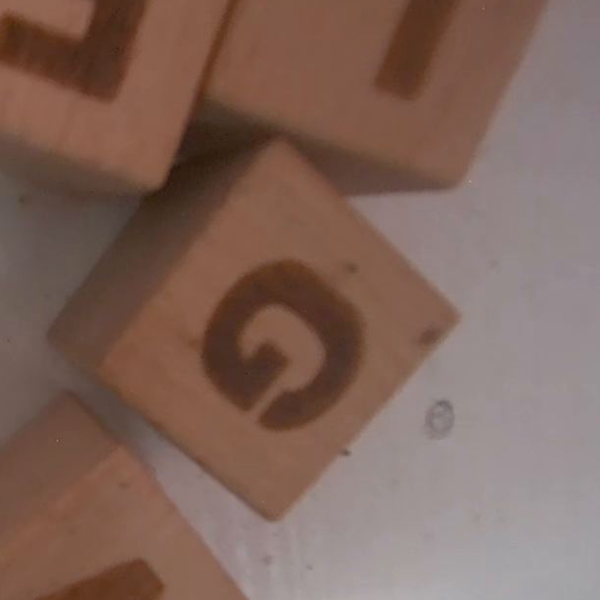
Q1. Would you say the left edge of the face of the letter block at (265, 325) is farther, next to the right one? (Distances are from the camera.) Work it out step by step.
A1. Normal (right, down, forward): [0.48, 0.10, -0.87]
Result: No

